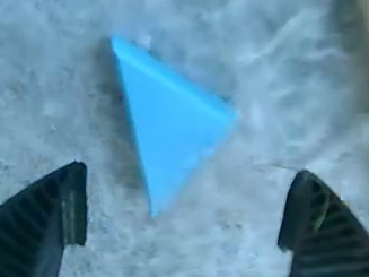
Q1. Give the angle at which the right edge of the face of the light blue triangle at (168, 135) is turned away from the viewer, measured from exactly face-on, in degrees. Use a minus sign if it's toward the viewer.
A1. 5

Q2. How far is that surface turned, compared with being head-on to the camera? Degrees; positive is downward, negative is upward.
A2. 28

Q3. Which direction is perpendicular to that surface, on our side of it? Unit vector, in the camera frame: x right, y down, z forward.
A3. (0.10, 0.47, -0.87)

